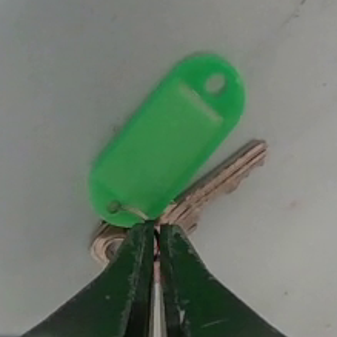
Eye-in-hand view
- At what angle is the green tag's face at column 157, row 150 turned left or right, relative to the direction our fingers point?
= 12 degrees right
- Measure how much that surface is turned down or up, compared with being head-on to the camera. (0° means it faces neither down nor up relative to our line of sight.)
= 16 degrees down
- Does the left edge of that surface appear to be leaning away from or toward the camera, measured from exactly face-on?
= toward
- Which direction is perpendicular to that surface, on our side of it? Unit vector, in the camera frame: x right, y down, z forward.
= (0.19, 0.29, -0.94)
